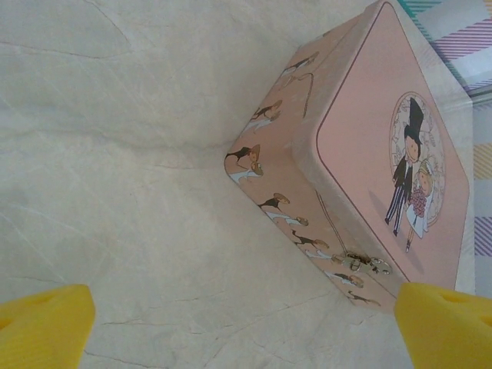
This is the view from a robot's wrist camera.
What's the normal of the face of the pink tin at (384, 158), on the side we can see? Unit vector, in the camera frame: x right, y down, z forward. x=0.63, y=-0.07, z=-0.77
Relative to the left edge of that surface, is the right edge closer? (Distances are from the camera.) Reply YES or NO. NO
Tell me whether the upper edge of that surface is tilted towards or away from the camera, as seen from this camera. away from the camera
